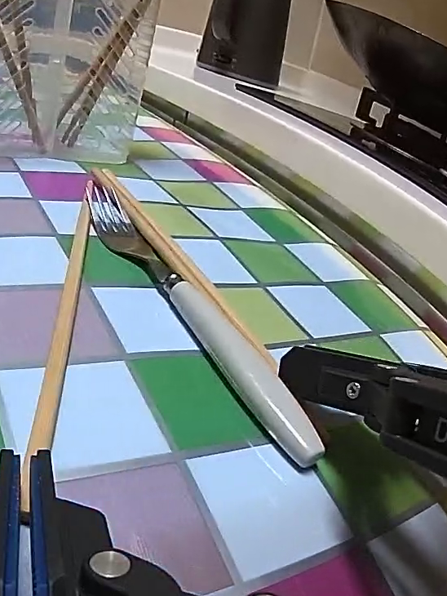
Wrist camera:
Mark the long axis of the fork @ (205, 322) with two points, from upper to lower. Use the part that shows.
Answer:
(81, 192) and (318, 460)
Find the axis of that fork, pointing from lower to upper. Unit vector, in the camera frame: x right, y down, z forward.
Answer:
[-0.54, -0.52, 0.66]
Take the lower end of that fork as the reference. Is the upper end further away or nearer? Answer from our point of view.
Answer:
Further away
